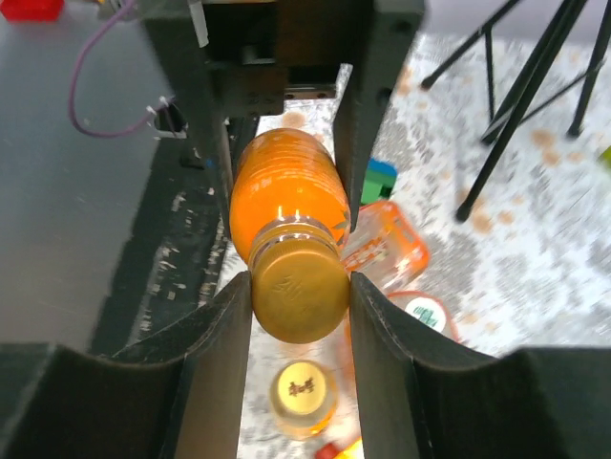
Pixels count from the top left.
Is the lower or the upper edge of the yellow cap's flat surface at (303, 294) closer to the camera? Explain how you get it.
Normal (right, down, forward): [0.15, 0.21, -0.97]
Result: the upper edge

